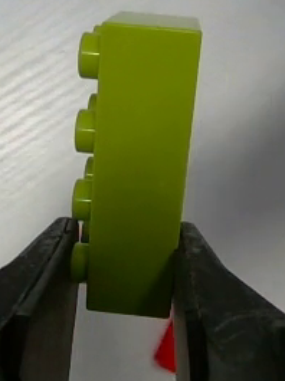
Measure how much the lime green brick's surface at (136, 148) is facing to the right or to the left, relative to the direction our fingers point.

To the left by 5°.

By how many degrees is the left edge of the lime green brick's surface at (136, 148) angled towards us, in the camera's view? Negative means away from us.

-6

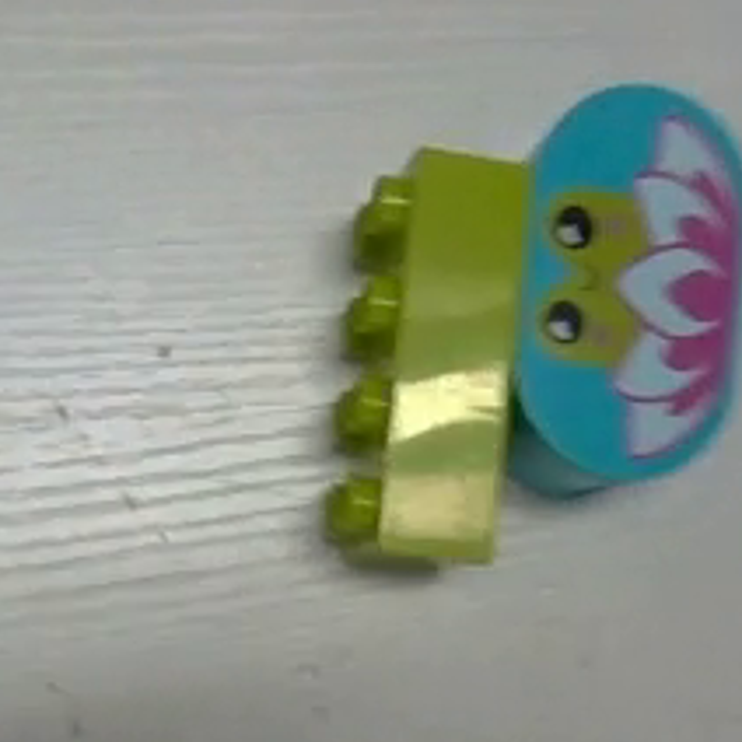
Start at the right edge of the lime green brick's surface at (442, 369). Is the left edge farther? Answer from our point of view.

Nope.

